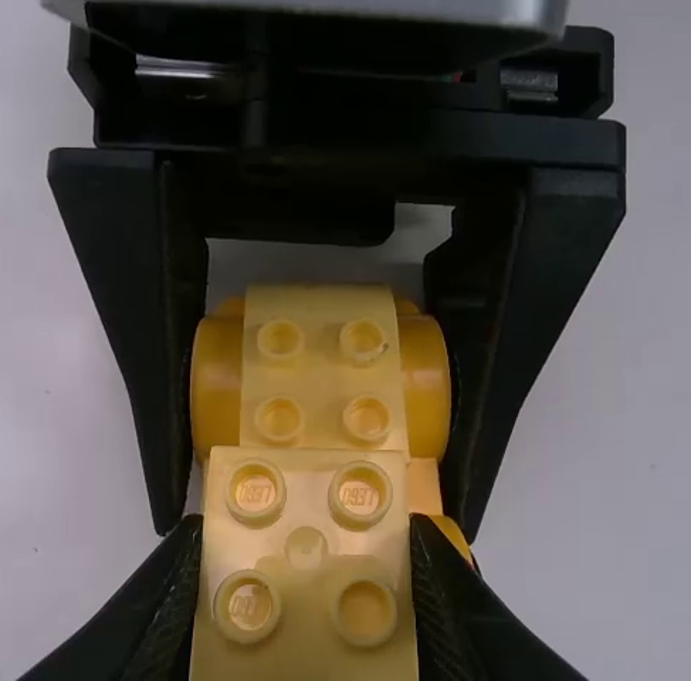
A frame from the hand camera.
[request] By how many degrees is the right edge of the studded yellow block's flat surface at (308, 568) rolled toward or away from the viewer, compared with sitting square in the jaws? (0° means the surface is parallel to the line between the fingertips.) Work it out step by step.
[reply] Normal (right, down, forward): [0.02, -0.45, -0.89]
Line between the fingertips: [1.00, -0.01, 0.08]
Result: 3 degrees toward
